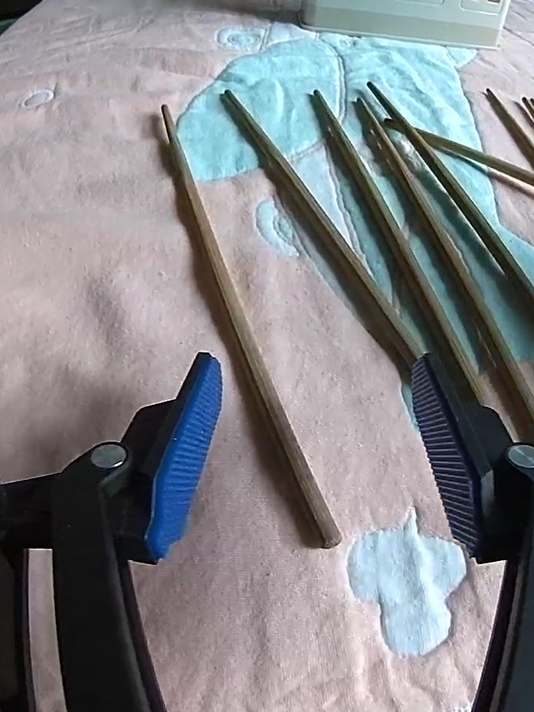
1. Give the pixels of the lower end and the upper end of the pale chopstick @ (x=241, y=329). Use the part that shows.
(x=336, y=545) and (x=163, y=106)
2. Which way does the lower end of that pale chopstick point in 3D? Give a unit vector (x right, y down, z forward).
x=0.34, y=0.82, z=-0.46
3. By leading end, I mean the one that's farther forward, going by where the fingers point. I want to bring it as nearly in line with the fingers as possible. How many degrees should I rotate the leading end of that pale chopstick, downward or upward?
Turn it 34 degrees downward
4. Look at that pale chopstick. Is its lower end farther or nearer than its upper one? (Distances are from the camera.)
Nearer
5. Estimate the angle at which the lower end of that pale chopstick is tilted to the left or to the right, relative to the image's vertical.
21 degrees to the right
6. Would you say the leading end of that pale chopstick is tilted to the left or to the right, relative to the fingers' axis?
To the left
